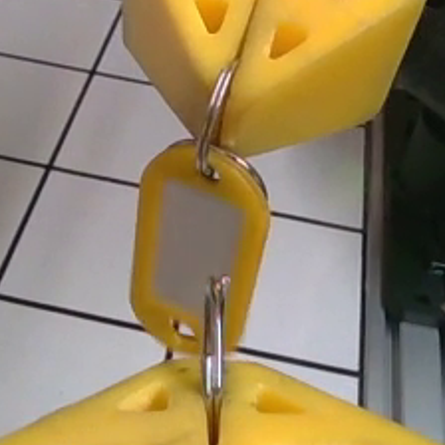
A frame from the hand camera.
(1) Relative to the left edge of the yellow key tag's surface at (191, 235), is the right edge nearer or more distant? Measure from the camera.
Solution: Nearer
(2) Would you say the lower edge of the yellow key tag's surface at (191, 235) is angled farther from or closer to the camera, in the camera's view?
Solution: Farther
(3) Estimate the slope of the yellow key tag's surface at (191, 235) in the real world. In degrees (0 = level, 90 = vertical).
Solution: 72°
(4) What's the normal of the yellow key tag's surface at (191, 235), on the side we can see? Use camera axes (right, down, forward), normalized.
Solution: (-0.38, 0.40, -0.83)
